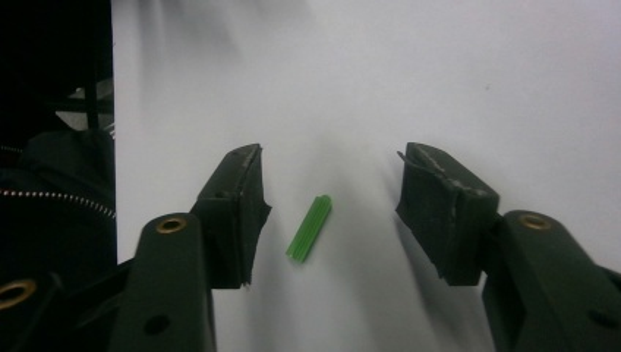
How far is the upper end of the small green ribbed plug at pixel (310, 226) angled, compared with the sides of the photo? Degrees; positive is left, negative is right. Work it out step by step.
Ends: upper (327, 195); lower (293, 259)
Result: -28

